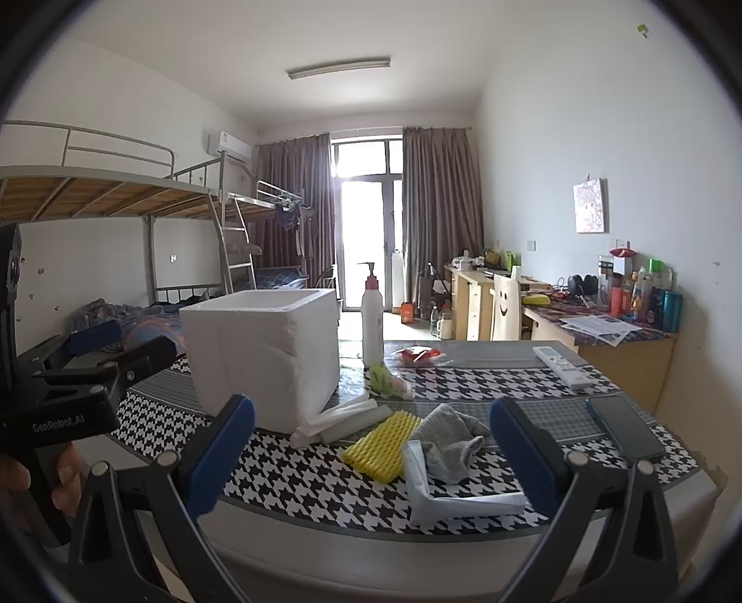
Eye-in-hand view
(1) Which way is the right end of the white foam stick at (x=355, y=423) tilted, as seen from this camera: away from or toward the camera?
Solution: away
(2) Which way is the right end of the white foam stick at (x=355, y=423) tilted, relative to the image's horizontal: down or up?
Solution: up
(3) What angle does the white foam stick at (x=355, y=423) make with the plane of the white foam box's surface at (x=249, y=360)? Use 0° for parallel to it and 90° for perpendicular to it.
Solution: 52°
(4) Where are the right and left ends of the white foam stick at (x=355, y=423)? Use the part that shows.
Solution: (x=390, y=408) and (x=320, y=438)
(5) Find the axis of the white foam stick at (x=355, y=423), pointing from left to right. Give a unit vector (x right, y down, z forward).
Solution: (0.77, -0.11, 0.63)
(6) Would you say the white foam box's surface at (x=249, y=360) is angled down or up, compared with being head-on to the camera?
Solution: down
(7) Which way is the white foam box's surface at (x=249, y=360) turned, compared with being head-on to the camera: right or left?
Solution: left
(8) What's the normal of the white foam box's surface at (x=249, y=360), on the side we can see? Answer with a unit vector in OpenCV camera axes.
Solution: (-0.20, 0.15, -0.97)
